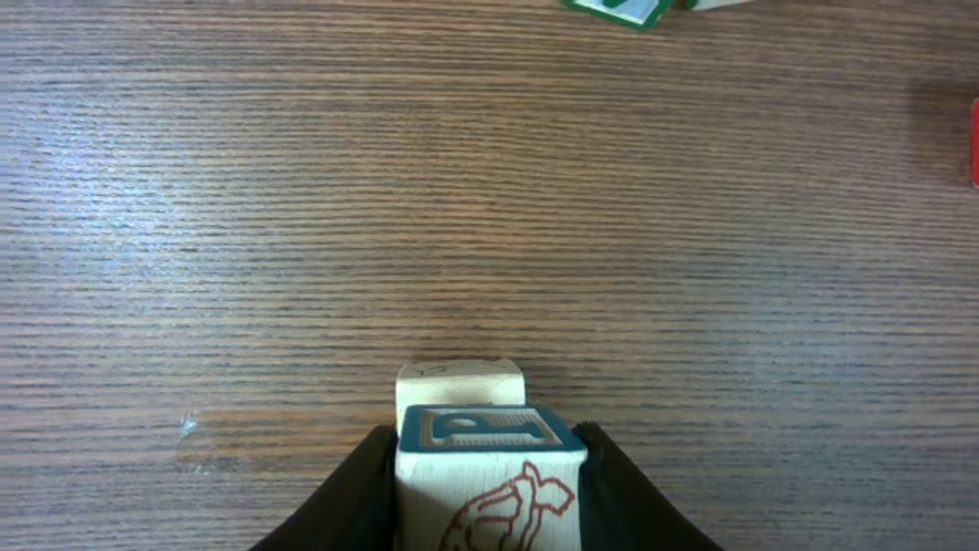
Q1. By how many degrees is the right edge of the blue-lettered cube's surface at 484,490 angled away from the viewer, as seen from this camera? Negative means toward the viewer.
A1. 6

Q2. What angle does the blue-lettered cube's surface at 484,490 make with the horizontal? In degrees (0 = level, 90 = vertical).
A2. 3°

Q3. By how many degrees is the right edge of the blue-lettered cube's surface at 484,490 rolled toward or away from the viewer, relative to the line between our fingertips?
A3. 6° away

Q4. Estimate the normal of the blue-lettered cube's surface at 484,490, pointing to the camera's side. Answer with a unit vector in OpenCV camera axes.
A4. [0.10, 0.02, -0.99]

